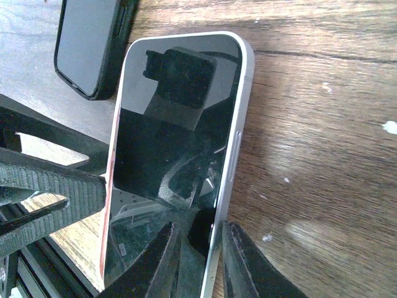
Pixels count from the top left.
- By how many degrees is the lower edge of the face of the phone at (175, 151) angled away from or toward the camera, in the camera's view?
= 3 degrees away from the camera
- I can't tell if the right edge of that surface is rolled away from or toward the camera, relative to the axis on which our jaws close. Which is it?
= toward the camera
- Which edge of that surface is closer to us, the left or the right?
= the right edge
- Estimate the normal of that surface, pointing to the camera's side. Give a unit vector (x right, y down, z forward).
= [-0.59, 0.04, -0.81]
